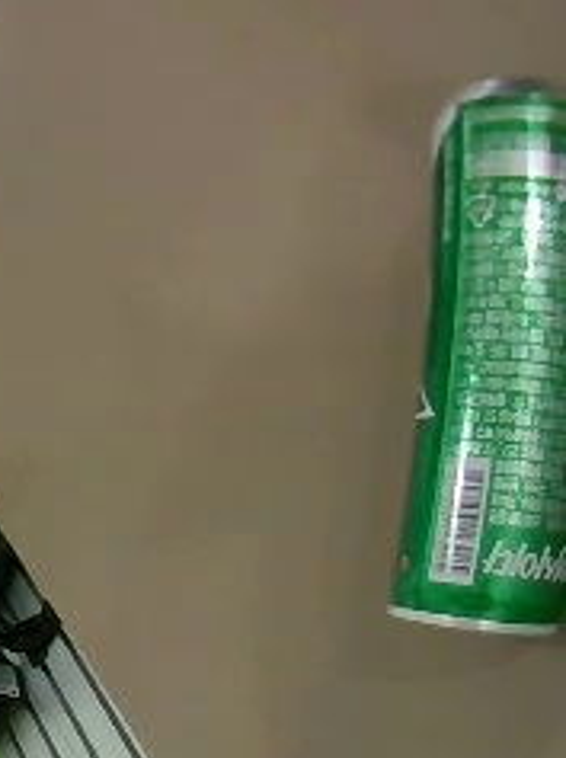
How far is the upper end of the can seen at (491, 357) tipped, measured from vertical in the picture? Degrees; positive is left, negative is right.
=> -1
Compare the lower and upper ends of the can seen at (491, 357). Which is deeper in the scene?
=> upper
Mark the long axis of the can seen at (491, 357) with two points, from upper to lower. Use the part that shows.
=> (479, 84) and (471, 629)
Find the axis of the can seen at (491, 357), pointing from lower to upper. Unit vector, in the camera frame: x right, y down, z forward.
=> [0.05, -0.99, 0.14]
